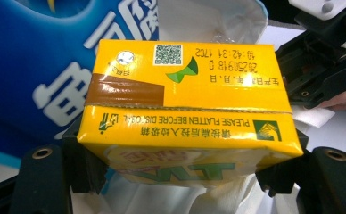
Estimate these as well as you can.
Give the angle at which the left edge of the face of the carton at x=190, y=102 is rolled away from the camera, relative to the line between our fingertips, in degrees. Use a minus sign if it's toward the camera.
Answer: 1
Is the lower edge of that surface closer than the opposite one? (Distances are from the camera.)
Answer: Yes
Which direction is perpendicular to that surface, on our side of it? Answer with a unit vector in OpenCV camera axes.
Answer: (0.05, -0.38, -0.92)
